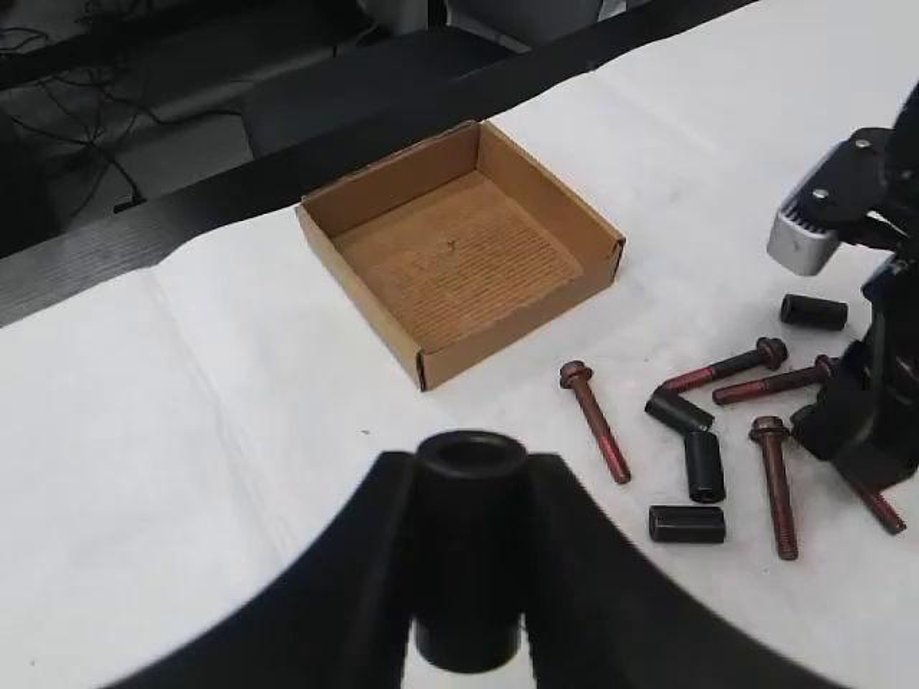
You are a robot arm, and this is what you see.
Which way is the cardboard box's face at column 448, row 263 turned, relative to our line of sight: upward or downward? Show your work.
Normal (right, down, forward): [-0.04, -0.59, -0.81]
Result: Up.
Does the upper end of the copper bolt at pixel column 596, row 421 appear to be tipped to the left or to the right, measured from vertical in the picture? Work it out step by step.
Ends: upper column 568, row 362; lower column 625, row 482
Result: Left.
